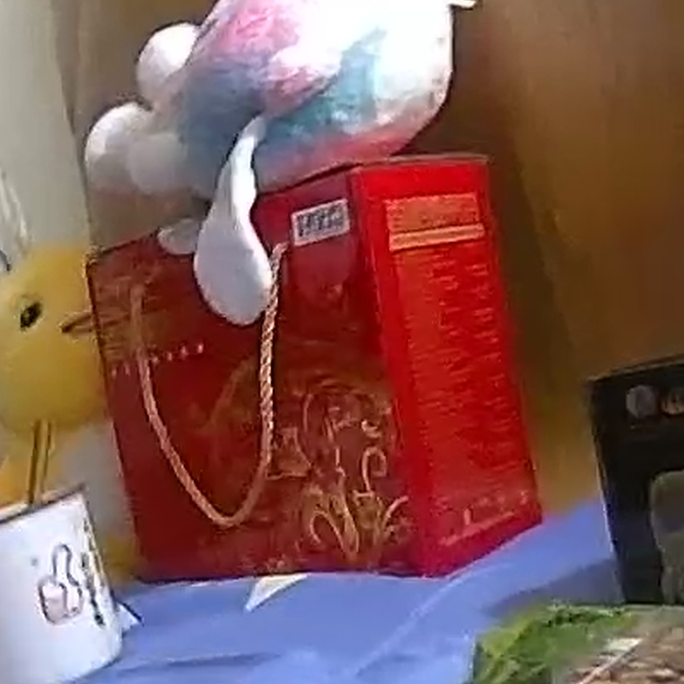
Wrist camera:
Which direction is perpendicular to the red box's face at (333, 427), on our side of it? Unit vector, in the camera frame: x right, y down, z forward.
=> [-0.63, 0.13, -0.76]
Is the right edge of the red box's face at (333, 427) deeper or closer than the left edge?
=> Closer.
